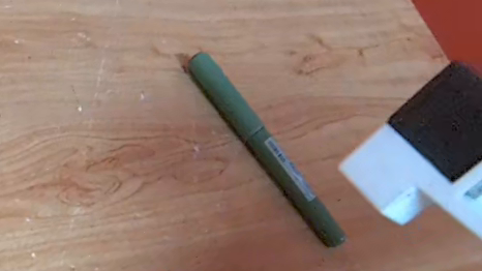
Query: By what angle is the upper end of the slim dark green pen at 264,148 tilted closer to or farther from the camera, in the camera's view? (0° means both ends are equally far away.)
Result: 1° farther from the camera
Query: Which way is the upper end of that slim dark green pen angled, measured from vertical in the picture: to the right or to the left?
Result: To the left
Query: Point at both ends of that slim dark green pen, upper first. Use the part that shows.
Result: 192,56 and 339,244
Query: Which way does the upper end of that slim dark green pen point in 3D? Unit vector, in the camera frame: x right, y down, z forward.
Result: [-0.61, -0.79, 0.04]
